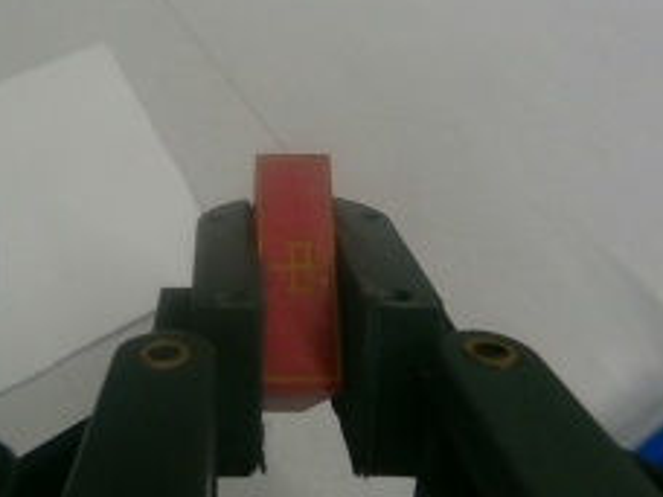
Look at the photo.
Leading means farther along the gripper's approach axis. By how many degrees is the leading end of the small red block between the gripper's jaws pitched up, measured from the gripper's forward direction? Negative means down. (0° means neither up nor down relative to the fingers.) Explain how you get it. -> Ends: upper (290,154); lower (304,408)
Axis, lower to upper (right, down, forward): [-0.07, -0.93, 0.35]
Fingers: [-0.15, -0.35, 0.92]
Result: 48
